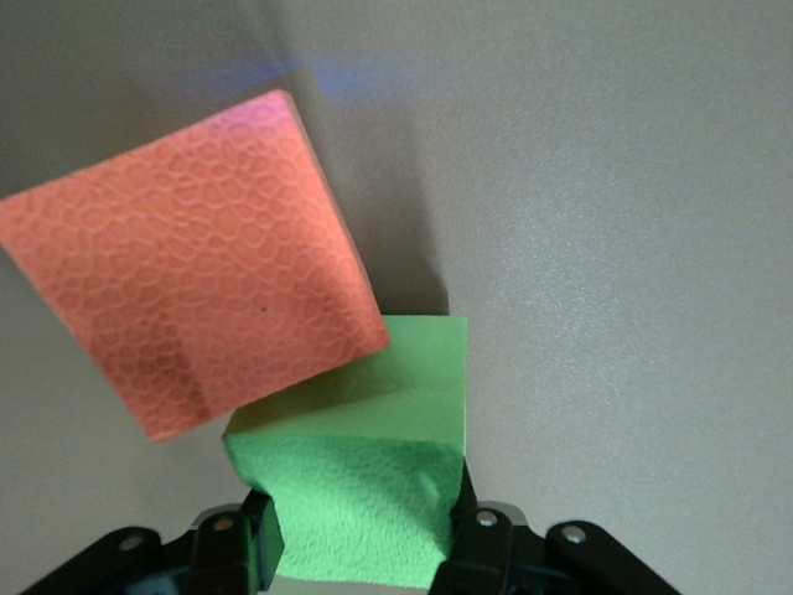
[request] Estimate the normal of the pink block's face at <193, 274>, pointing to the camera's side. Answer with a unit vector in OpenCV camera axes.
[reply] (0.11, 0.32, -0.94)
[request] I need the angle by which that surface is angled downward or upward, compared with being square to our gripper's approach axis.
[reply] 13 degrees down
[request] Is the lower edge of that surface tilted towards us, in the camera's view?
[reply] no
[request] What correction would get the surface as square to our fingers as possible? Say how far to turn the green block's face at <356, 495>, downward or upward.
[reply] turn it 21 degrees up
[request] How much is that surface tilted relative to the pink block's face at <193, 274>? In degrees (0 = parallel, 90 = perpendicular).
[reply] 15 degrees
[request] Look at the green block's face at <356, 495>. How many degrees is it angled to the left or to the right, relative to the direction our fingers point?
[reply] 7 degrees left
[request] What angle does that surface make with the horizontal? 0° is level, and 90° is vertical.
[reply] 8 degrees
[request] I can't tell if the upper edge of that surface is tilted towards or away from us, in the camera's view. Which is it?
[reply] towards
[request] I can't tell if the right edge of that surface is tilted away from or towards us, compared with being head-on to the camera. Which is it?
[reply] towards
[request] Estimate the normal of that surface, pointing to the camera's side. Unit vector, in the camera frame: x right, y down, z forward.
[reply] (-0.11, 0.46, -0.88)
